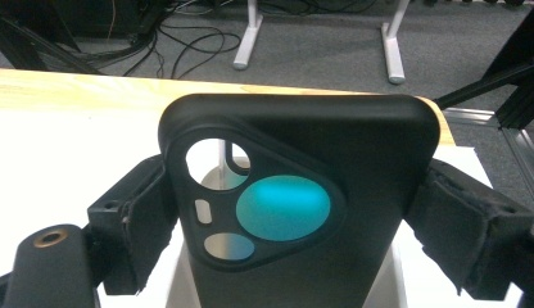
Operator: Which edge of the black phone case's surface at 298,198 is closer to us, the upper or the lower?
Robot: Upper
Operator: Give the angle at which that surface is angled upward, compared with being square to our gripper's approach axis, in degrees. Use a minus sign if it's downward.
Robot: -10
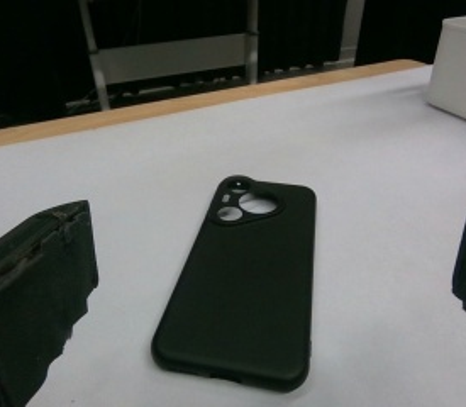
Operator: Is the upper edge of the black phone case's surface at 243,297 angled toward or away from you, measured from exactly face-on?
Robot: Away
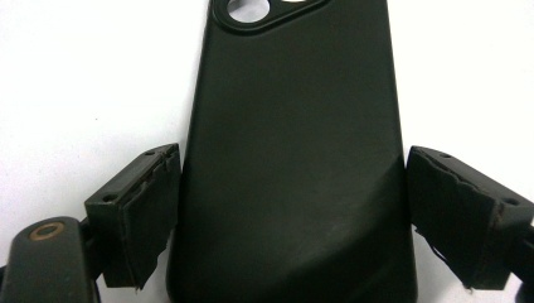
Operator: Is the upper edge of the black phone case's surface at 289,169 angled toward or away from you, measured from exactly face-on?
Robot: Away
